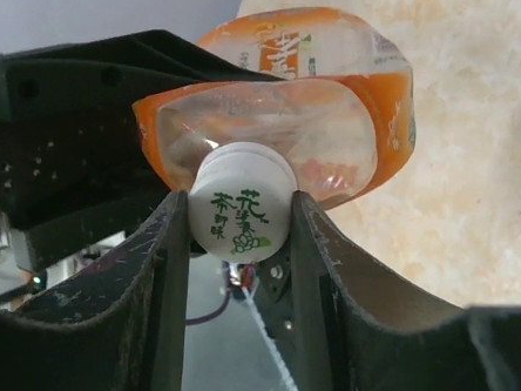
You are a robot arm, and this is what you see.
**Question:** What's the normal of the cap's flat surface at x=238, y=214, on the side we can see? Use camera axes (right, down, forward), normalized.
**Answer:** [-0.12, 0.33, -0.94]

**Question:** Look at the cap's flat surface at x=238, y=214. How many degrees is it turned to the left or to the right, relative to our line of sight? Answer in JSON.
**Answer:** {"direction": "left", "degrees": 10}

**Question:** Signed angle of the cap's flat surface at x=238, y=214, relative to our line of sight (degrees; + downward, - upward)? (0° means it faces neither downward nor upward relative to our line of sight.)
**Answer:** 21

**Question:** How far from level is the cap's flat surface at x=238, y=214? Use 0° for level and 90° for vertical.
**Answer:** 58 degrees.

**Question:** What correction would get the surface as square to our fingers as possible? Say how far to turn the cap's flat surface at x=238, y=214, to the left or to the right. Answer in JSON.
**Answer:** {"turn": "right", "degrees": 9}

